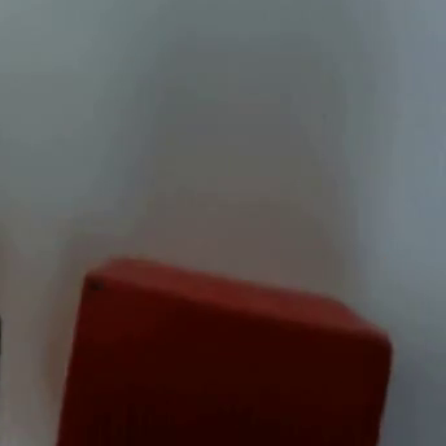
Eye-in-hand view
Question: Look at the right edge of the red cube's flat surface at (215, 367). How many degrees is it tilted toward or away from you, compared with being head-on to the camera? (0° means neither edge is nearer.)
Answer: Away from me by 1 deg

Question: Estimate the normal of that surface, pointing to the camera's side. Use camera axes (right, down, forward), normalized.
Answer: (0.03, -0.01, -1.00)

